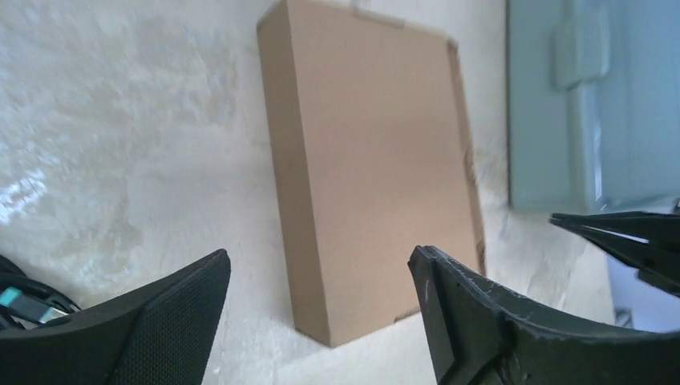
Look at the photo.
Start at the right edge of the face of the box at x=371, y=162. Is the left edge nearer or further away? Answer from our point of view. nearer
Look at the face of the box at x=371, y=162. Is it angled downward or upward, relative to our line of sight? upward
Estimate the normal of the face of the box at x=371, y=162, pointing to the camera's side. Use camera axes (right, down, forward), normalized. (0.56, -0.10, -0.82)
